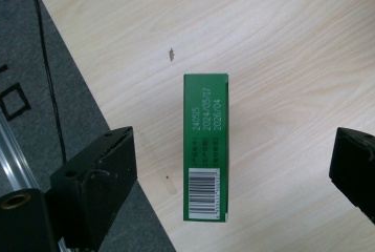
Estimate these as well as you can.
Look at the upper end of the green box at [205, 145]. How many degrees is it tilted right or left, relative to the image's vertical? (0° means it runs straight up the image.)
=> Left by 2°
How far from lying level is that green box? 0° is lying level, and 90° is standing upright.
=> 1°
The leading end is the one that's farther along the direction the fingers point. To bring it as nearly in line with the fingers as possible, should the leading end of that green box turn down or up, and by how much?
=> Turn it down by 73°
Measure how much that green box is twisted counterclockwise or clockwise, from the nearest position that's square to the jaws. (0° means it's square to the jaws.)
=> Counterclockwise by 2°
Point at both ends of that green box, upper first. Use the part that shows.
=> [203, 74] and [207, 221]
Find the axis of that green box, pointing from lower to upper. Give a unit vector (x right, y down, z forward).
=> [-0.03, -1.00, -0.01]
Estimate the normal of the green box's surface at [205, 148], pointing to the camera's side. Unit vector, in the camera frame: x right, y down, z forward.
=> [-0.15, 0.01, -0.99]
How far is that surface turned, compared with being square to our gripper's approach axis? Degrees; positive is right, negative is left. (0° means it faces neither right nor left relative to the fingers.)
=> -3
